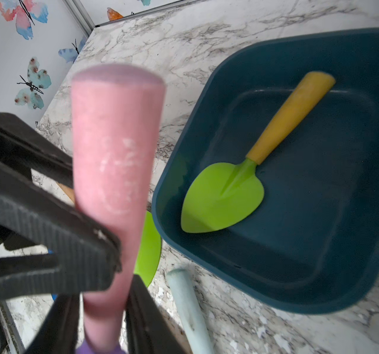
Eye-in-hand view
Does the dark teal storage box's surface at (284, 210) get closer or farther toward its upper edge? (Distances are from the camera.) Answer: farther
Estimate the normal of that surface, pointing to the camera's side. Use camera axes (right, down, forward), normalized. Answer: (-0.22, -0.39, -0.89)
